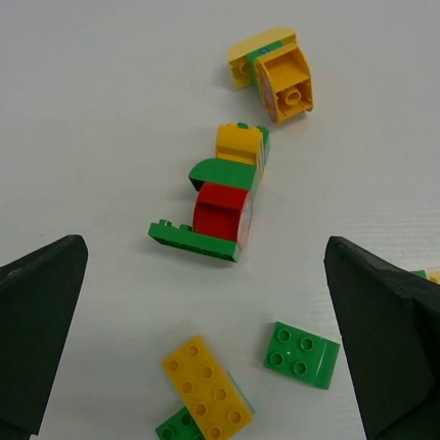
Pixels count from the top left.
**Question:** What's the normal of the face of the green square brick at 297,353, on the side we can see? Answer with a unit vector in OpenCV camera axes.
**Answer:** (-0.19, -0.25, -0.95)

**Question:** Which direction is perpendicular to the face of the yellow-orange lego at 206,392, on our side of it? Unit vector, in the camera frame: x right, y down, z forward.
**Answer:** (-0.09, -0.28, -0.95)

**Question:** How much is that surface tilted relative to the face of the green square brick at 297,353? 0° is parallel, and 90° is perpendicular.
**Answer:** 6°

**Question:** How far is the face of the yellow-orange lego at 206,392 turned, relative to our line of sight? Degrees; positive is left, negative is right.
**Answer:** 7

